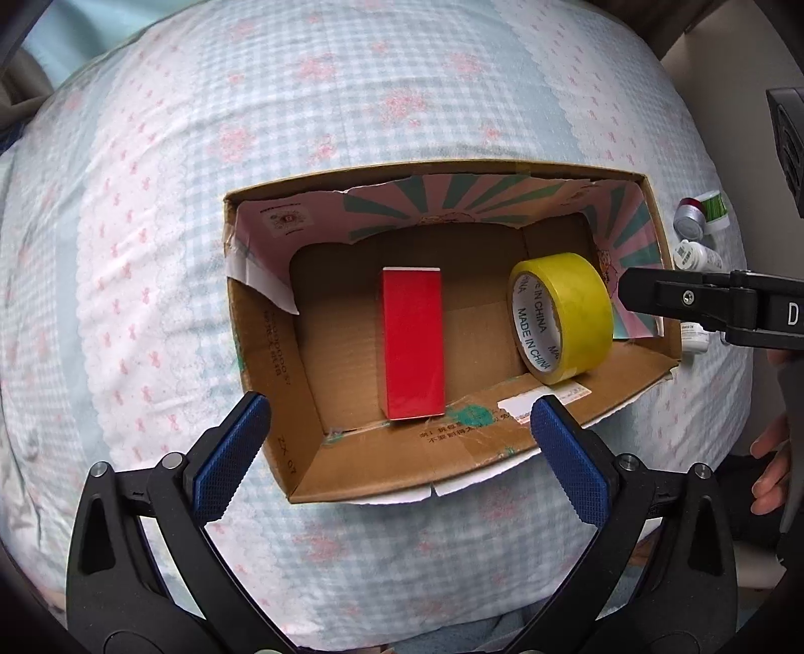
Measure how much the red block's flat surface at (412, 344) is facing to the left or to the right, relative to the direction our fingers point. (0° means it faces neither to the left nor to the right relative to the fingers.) right by 11°
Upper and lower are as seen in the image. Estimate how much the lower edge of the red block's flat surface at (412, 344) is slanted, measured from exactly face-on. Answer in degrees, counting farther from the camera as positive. 3
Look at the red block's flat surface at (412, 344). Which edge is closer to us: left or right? left
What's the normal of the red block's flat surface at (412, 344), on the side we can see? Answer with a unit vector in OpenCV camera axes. x=0.20, y=0.00, z=-0.98
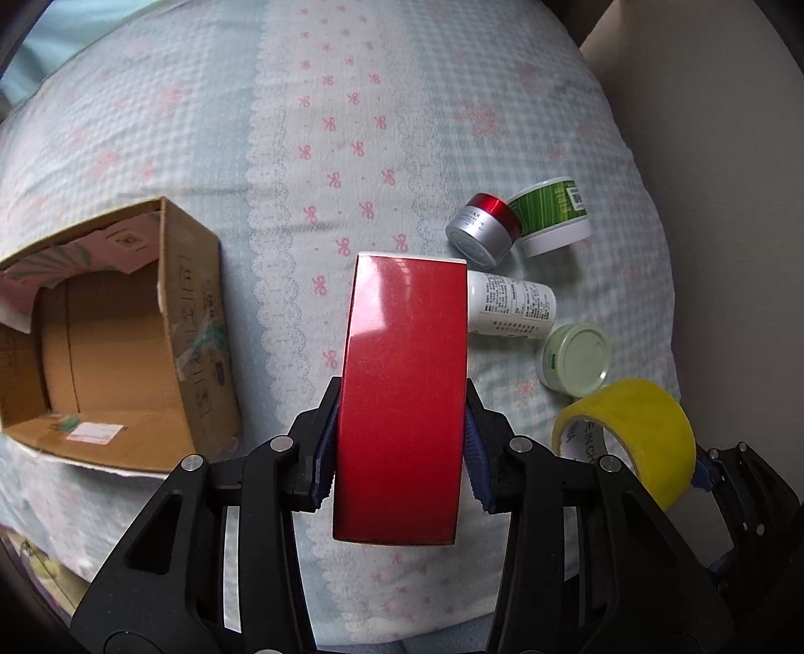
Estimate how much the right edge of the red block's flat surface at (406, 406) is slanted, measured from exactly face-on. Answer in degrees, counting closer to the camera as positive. -5
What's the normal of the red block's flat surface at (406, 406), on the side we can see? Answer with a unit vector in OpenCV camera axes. x=0.07, y=-0.25, z=-0.96
